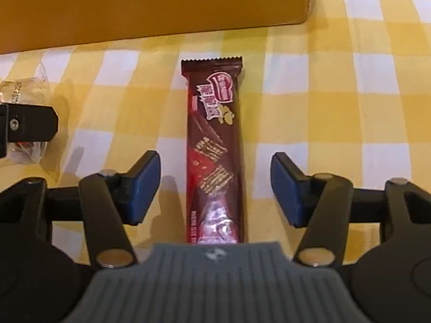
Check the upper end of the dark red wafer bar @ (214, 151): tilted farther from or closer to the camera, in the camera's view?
farther from the camera
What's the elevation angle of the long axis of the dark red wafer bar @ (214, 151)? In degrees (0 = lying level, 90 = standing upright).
1 deg
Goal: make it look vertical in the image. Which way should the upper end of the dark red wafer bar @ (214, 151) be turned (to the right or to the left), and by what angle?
turn it 2 deg to the right
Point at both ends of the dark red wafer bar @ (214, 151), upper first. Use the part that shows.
(211, 58) and (217, 244)
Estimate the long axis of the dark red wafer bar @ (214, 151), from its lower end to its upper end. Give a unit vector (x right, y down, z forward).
(-0.03, -0.92, 0.39)
